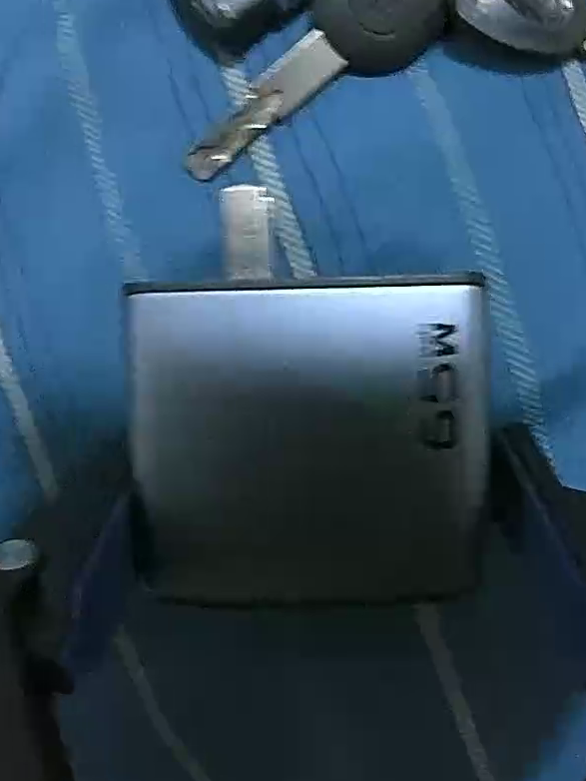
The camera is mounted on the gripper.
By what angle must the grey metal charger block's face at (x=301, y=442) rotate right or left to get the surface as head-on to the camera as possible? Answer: Turn it 3° right.
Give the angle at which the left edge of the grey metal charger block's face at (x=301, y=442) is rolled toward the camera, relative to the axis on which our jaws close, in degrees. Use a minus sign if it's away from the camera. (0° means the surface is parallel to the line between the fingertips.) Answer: -1
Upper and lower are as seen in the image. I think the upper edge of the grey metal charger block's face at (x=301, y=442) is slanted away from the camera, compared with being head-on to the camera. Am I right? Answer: No.
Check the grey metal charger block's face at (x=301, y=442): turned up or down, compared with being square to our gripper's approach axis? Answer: Up.
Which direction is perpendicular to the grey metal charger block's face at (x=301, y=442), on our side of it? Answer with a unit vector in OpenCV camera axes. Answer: (-0.07, 0.10, -0.99)
